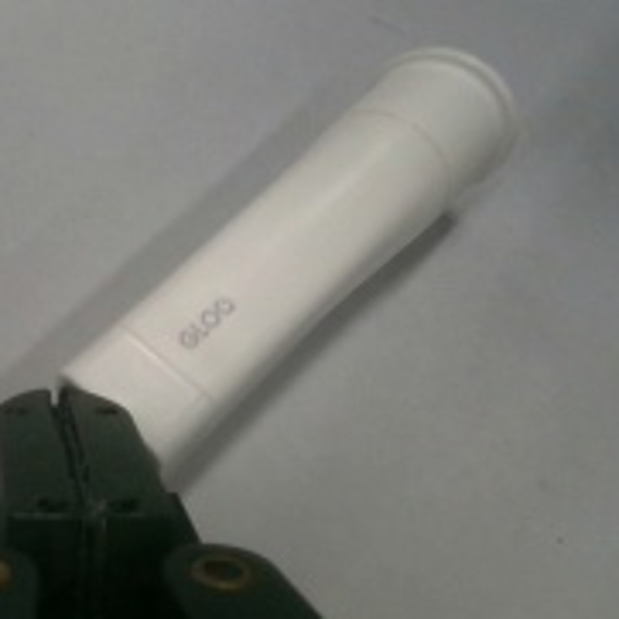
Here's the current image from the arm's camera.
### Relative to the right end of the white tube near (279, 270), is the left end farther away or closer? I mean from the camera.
Closer.

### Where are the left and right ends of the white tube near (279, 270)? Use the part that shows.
(110, 426) and (492, 71)

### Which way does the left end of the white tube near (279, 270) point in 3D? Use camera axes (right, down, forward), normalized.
x=-0.59, y=0.61, z=-0.53

